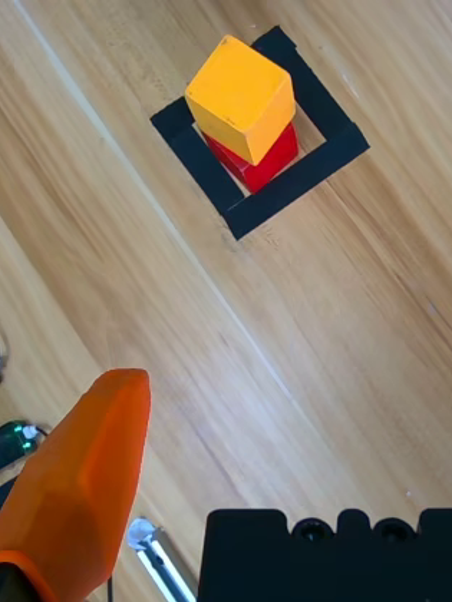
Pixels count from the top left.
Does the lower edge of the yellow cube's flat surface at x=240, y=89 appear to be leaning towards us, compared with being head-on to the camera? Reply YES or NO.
YES

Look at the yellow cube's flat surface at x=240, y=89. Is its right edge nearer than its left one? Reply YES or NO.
YES

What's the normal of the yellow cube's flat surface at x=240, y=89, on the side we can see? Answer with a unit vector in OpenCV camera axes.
x=-0.22, y=-0.16, z=-0.96

